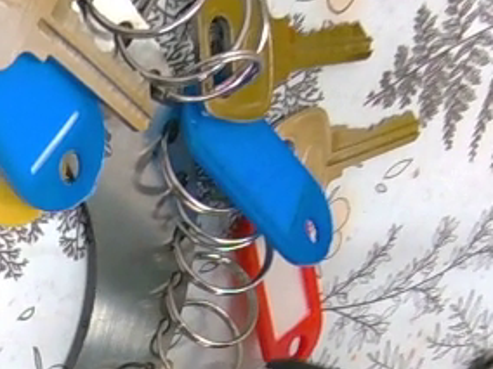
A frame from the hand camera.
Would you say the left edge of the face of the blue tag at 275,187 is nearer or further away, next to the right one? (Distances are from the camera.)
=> nearer
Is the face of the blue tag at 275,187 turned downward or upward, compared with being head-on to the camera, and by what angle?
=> 6° up
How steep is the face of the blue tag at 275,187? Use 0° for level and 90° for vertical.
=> 18°
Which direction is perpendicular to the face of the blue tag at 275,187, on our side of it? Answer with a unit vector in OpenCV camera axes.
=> (0.76, -0.08, -0.64)
